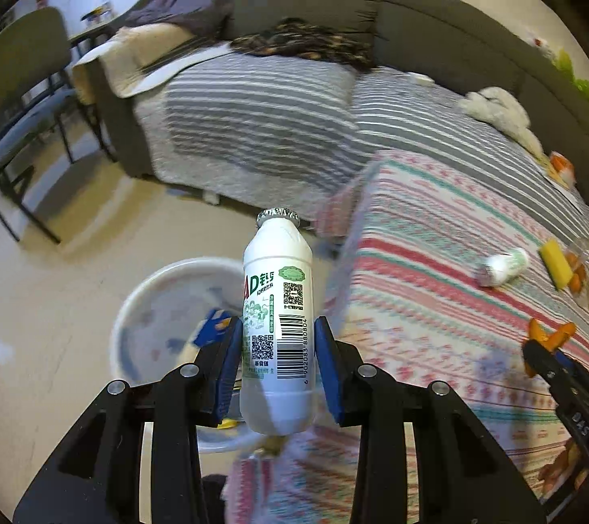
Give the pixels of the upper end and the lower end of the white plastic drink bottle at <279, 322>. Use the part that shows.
<277, 207> and <281, 436>
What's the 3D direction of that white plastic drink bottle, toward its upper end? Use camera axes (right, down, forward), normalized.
x=-0.04, y=-0.93, z=0.36
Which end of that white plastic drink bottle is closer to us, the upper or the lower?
Lower
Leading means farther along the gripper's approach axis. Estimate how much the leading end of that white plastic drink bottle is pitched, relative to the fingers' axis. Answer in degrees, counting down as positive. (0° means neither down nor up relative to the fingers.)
-53
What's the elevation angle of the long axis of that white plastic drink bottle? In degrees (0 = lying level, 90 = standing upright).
9 degrees
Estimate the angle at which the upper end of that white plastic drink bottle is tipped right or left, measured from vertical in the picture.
1 degree left
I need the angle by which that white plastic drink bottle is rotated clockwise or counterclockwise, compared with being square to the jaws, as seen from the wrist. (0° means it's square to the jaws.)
1 degree counterclockwise
